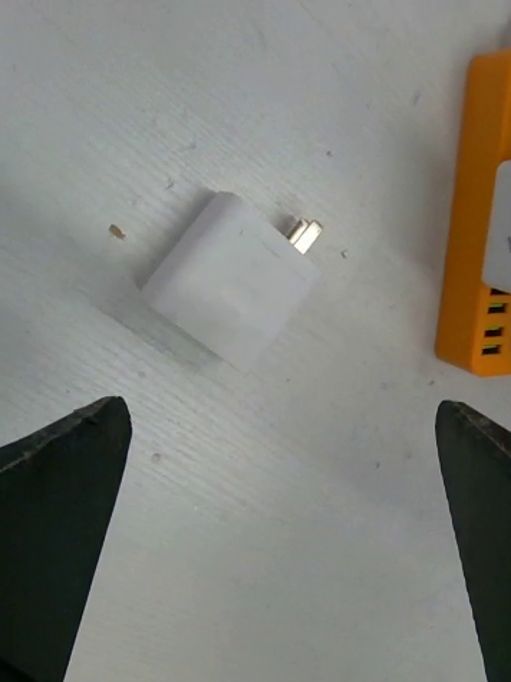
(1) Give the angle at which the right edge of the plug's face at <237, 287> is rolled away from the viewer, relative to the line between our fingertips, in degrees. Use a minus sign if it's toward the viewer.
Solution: 23
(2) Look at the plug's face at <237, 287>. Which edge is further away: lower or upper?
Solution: the lower edge
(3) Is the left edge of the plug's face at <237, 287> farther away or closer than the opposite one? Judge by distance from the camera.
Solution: closer
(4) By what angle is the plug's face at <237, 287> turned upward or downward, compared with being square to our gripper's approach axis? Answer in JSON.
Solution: {"direction": "up", "degrees": 34}
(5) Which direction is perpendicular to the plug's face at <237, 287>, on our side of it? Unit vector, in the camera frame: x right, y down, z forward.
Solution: x=0.31, y=0.25, z=-0.92
